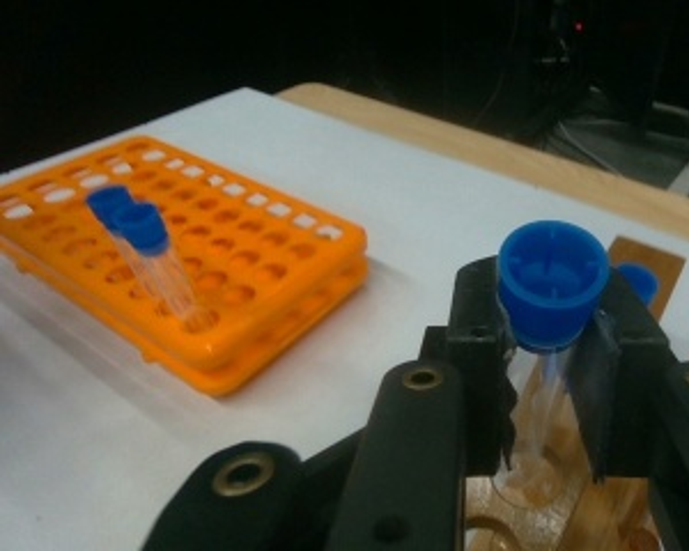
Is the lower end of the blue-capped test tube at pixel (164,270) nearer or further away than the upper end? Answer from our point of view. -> further away
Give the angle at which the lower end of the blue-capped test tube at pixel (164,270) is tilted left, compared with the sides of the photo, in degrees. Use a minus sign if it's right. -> -27
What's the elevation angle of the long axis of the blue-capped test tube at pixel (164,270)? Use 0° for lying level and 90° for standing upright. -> 83 degrees
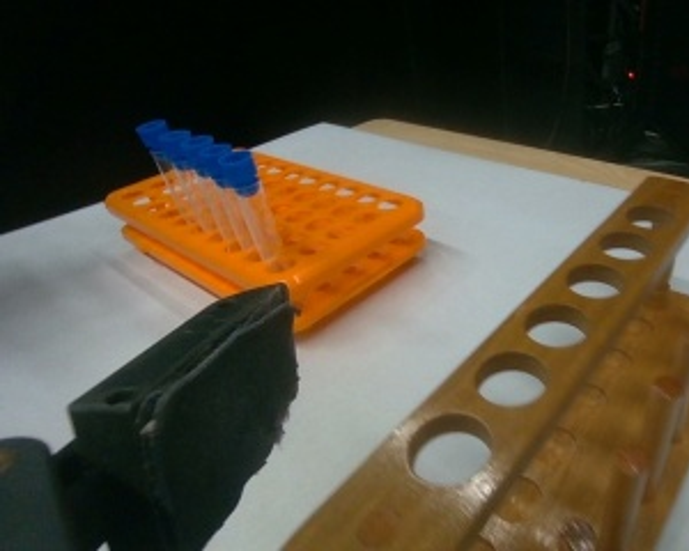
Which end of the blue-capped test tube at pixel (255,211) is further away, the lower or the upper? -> lower
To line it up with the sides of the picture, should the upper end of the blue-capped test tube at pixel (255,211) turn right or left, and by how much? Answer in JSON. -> {"turn": "right", "degrees": 21}
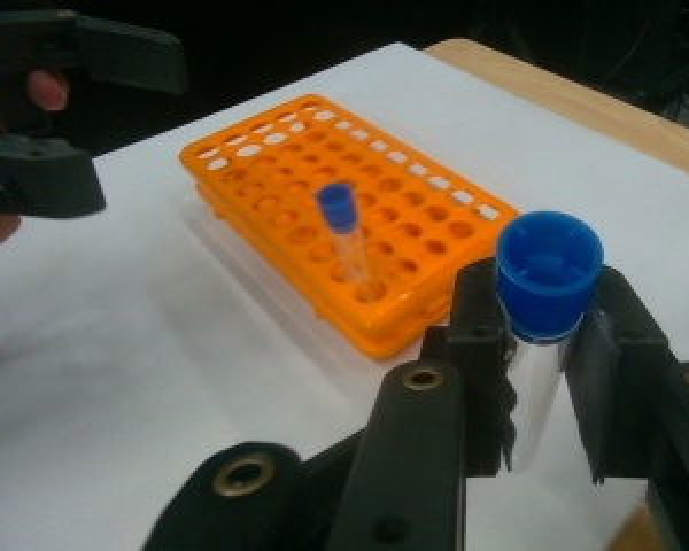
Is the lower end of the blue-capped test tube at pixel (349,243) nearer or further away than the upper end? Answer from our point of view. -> further away
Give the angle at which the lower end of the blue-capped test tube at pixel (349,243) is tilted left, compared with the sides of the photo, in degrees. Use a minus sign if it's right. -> -17
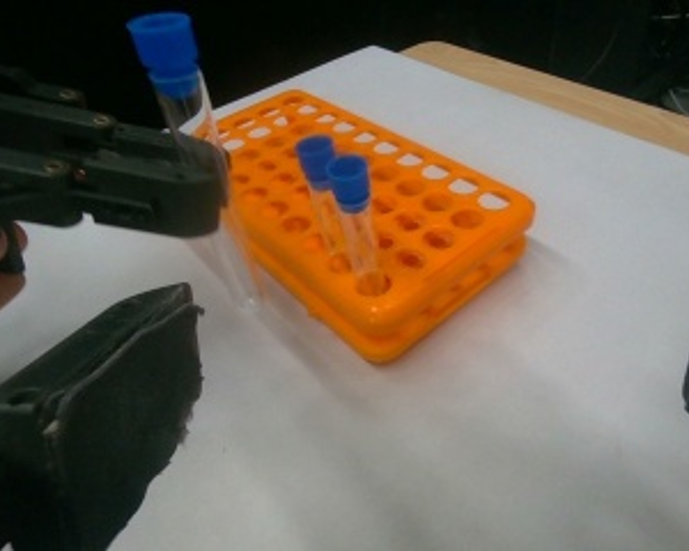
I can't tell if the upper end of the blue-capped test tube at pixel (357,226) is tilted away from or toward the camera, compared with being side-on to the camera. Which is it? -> toward
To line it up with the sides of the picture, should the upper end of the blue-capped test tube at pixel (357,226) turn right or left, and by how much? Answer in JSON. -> {"turn": "right", "degrees": 11}
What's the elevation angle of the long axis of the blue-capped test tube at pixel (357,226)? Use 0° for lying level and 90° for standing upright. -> 83 degrees
